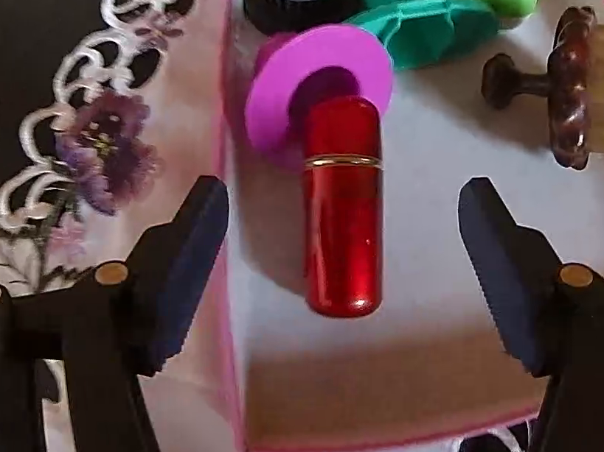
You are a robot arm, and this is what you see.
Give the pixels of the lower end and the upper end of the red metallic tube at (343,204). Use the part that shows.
(343,318) and (344,90)
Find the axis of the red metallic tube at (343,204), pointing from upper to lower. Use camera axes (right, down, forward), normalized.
[-0.02, 1.00, -0.03]
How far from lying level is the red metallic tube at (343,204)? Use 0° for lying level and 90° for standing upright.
16 deg
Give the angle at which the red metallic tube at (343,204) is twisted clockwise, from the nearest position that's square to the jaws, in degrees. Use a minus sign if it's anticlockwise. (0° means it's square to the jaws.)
0
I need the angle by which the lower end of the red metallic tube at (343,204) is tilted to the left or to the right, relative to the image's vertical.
0 deg
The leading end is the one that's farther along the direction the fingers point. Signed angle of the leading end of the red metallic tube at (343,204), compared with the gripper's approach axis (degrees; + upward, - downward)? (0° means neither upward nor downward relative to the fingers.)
53
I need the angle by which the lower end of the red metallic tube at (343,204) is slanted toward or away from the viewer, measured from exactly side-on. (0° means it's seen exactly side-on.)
5 deg toward the viewer
